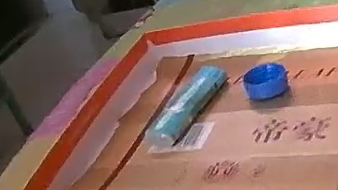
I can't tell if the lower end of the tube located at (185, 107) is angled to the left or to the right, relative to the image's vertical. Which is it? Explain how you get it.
Ends: lower (153, 148); upper (218, 66)
Result: left
